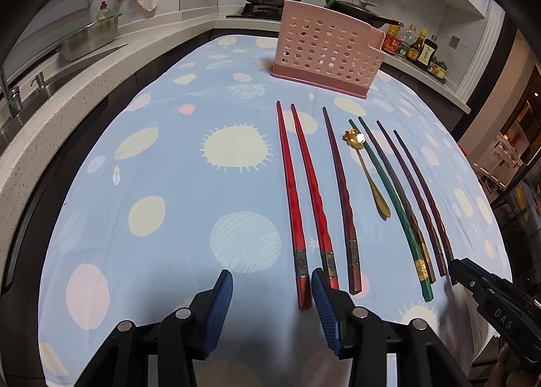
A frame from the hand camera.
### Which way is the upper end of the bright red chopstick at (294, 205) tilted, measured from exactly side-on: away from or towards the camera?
Away.

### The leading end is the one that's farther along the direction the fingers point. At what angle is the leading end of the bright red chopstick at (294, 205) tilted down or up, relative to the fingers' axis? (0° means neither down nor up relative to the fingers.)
Up by 45 degrees.

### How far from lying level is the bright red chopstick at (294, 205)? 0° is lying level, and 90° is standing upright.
0 degrees.

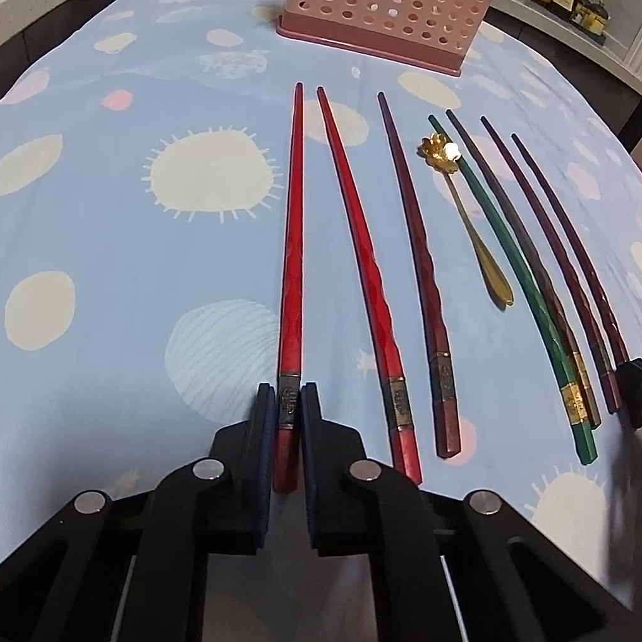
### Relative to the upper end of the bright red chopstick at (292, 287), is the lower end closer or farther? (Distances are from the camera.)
Closer.

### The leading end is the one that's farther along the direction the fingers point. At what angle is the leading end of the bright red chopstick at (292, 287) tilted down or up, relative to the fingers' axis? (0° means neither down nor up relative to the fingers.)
Up by 42 degrees.

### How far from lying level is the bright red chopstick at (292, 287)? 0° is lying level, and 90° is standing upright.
1 degree.

